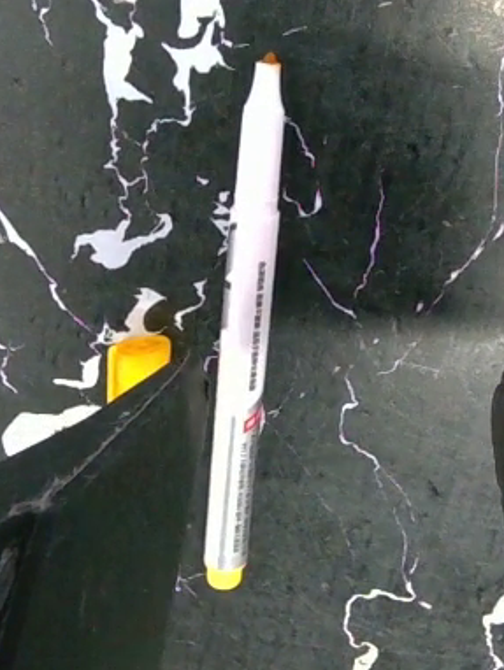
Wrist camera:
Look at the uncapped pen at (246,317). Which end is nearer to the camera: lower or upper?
upper

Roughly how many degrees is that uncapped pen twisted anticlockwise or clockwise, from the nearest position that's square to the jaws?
9 degrees clockwise

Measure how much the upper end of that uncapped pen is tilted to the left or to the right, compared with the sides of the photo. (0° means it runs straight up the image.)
5 degrees right

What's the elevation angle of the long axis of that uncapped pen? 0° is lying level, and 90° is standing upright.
1 degree

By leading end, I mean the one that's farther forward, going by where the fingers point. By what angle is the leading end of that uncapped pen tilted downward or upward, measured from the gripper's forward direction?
62 degrees up

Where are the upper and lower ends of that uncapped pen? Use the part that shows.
(270,54) and (222,590)

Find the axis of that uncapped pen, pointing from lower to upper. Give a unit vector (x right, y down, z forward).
(0.08, -0.89, -0.45)

